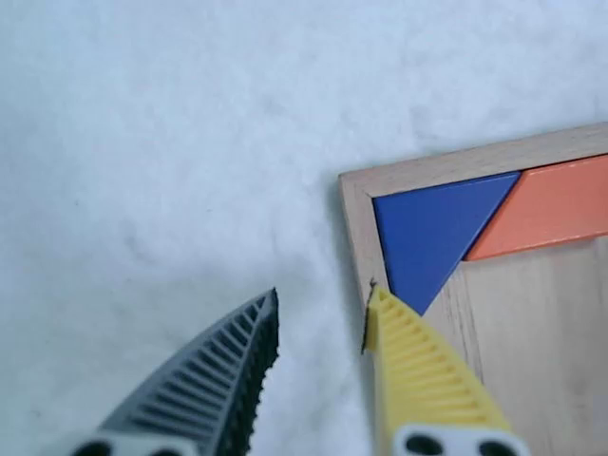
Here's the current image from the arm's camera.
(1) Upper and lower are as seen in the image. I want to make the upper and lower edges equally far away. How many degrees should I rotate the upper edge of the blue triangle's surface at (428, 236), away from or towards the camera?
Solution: 0 degrees
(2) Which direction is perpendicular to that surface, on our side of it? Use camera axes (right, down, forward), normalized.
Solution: (-0.05, -0.02, -1.00)
